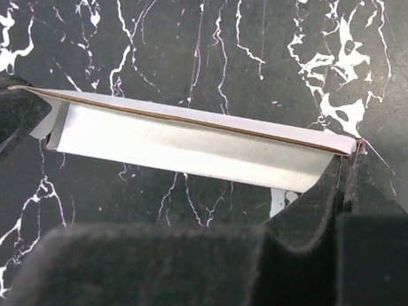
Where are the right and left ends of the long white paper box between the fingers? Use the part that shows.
(352, 168) and (13, 113)
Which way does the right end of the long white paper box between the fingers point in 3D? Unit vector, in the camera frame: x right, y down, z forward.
x=0.91, y=0.17, z=-0.37
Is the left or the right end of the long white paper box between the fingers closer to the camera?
Right
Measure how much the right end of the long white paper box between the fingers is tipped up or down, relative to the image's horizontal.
9° down
